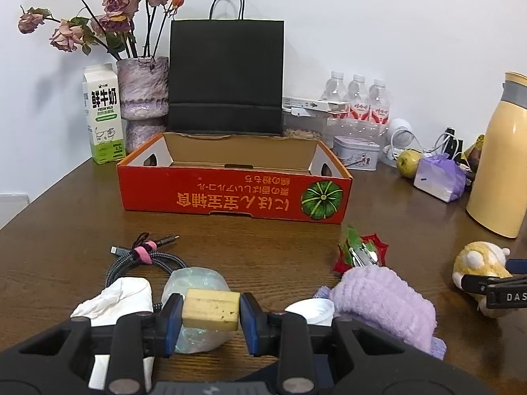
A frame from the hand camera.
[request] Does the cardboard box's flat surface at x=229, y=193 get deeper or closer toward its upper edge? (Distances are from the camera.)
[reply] Closer.
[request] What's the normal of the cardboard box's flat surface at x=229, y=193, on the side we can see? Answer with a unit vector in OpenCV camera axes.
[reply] x=0.02, y=0.45, z=-0.89
